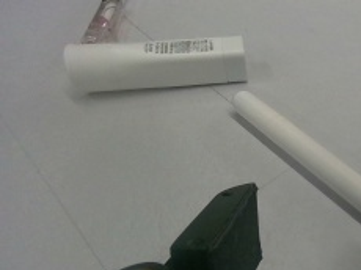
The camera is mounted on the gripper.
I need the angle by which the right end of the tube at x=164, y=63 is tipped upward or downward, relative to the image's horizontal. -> 5 deg upward.
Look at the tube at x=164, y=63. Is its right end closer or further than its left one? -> Closer.
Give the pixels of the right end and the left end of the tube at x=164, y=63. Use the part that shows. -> x=245, y=56 and x=66, y=72
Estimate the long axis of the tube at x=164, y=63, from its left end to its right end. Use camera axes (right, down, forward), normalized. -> [0.97, -0.16, -0.18]
